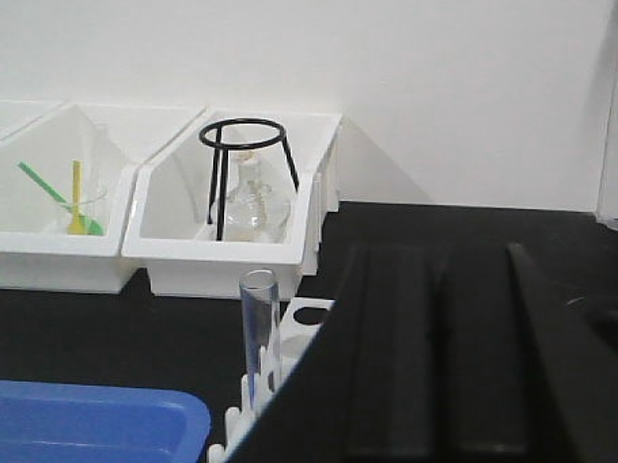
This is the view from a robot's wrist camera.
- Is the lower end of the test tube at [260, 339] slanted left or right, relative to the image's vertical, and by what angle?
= 2° right
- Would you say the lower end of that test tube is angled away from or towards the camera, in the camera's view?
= Away
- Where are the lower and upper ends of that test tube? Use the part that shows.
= [263, 413] and [257, 269]
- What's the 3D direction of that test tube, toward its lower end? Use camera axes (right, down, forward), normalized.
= [0.01, 0.75, 0.66]
